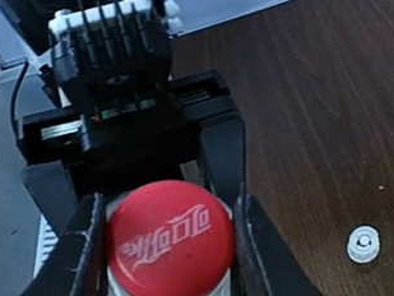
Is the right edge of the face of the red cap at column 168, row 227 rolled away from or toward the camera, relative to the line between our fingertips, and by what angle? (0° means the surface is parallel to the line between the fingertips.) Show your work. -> Normal (right, down, forward): (-0.04, -0.29, -0.96)
Line between the fingertips: (1.00, -0.03, 0.06)
Result: toward by 5 degrees
